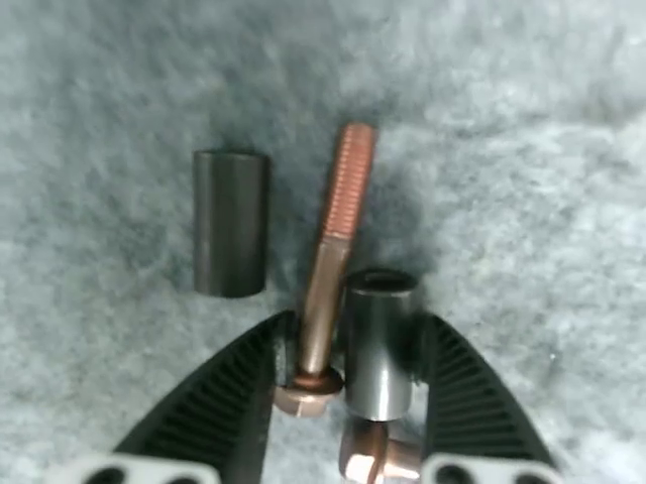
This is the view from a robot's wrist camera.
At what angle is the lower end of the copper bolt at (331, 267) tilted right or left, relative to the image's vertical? 11 degrees left
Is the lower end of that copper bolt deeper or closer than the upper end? deeper
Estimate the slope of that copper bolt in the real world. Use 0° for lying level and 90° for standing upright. 6 degrees
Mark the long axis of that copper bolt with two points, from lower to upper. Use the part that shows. (302, 416) and (359, 123)
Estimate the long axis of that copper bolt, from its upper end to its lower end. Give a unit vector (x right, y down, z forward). x=-0.18, y=0.97, z=0.15
